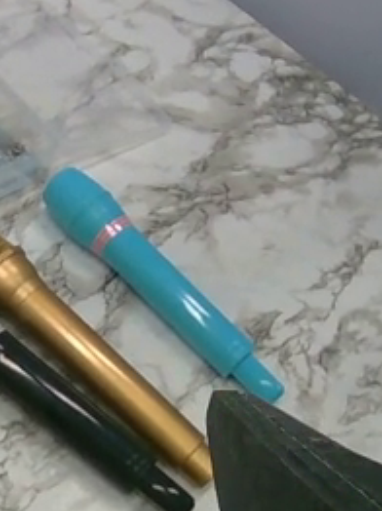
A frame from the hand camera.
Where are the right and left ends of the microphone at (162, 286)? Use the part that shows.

(277, 398) and (51, 178)

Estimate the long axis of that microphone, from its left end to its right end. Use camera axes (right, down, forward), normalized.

x=0.71, y=0.68, z=-0.18

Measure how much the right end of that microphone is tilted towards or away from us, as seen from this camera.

11 degrees towards.

